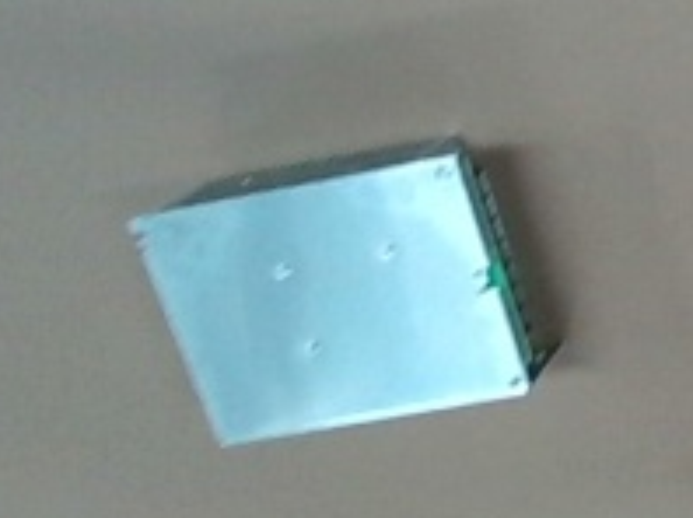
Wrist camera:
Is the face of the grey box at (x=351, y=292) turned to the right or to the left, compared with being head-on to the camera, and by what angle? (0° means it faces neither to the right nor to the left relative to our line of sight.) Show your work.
Normal (right, down, forward): [-0.41, 0.36, -0.84]
Result: left by 26 degrees

